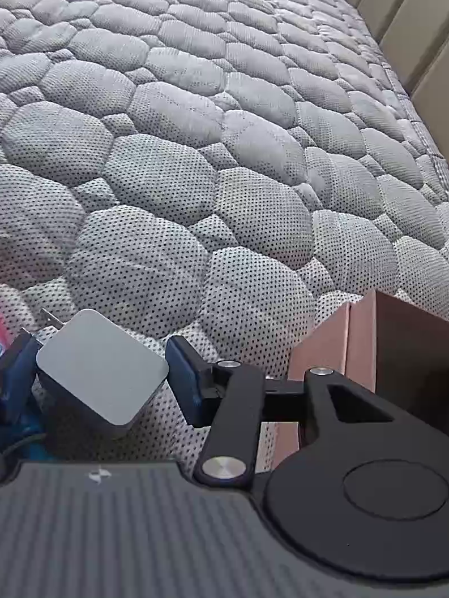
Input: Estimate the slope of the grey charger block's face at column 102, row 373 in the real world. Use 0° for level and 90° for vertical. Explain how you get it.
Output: Normal (right, down, forward): (0.27, -0.45, -0.85)
Up: (0.37, -0.48, -0.80)
Result: 6 degrees
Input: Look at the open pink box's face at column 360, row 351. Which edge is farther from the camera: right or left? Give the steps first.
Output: Normal (right, down, forward): (-0.89, -0.39, -0.23)
Result: left
